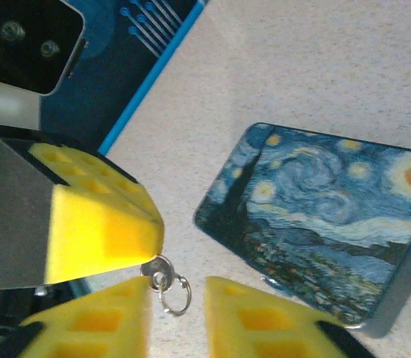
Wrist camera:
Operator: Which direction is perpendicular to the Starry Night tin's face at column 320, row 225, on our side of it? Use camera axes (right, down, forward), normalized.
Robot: [-0.58, -0.45, -0.68]
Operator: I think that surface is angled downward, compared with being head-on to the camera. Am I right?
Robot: no
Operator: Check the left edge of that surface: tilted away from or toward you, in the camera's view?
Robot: away from me
